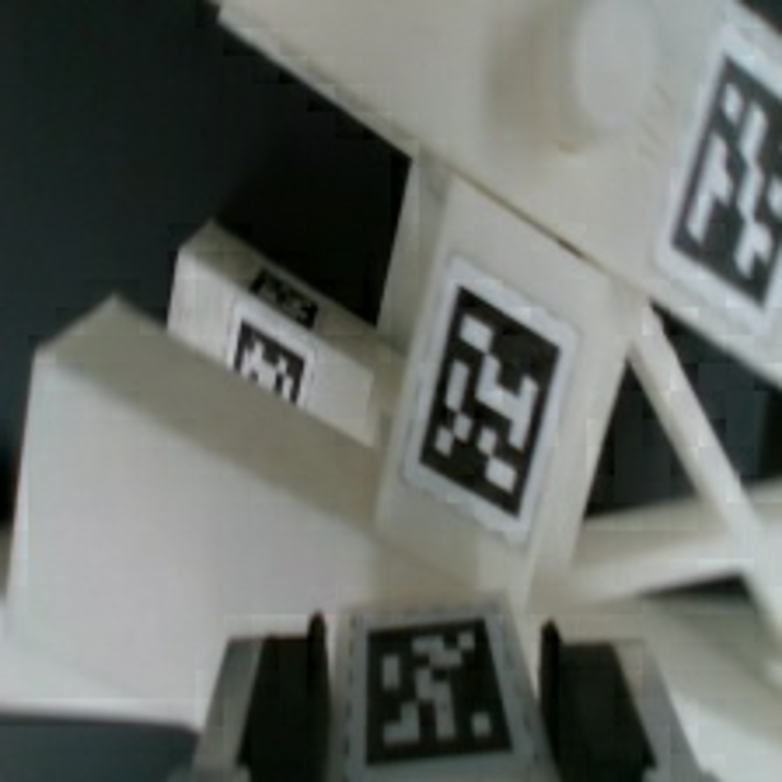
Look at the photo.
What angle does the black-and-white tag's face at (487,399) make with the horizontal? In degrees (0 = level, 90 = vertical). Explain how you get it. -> Normal (right, down, forward): x=0.05, y=0.22, z=-0.98
Up: x=0.03, y=0.23, z=-0.97
Result: 2 deg
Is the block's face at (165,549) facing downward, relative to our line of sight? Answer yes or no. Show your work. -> Normal (right, down, forward): x=0.03, y=0.20, z=-0.98
Result: Yes
